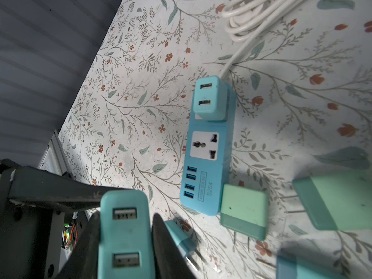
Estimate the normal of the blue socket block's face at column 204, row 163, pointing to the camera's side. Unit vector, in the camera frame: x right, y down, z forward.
[-0.42, -0.18, -0.89]
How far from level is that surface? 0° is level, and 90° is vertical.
0°.
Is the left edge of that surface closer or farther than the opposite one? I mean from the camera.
Farther.
